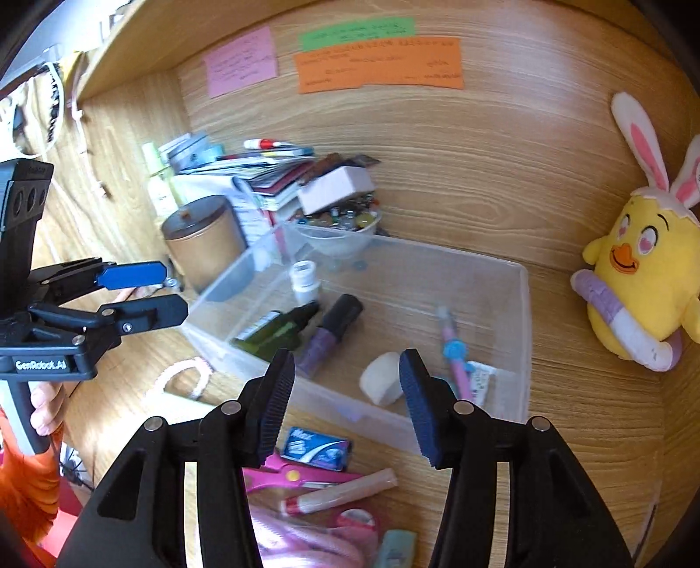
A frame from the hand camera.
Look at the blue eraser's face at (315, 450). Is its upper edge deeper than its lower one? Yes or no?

yes

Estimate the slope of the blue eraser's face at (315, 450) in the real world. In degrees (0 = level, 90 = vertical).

1°

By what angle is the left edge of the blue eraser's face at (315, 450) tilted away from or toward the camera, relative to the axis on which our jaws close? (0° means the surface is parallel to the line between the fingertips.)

away by 7°

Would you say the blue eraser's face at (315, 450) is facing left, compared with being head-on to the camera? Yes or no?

yes

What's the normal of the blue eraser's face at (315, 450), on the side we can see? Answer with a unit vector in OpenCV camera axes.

(-0.10, -0.74, -0.66)

